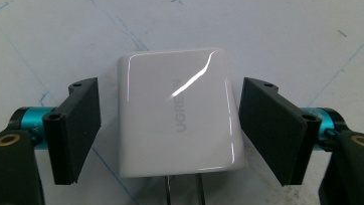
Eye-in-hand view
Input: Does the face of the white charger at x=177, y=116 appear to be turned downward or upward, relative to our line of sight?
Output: Up
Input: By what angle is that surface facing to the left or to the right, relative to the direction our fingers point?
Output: 4° left
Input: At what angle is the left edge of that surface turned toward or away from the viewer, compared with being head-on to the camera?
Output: 3° toward
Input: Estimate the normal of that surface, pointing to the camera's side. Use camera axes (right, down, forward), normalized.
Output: (0.08, -0.31, -0.95)
